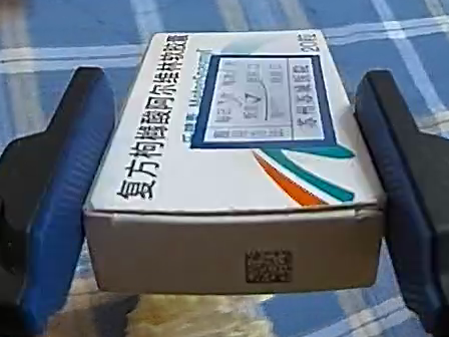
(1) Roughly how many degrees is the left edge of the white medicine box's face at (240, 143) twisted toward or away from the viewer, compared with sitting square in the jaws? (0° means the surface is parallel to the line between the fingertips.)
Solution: Away by 1°
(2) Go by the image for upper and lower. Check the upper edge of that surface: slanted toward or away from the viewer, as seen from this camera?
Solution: Away
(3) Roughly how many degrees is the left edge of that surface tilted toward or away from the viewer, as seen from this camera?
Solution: Away by 1°
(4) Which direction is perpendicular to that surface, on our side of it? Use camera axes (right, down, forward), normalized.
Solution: [-0.02, -0.79, -0.62]
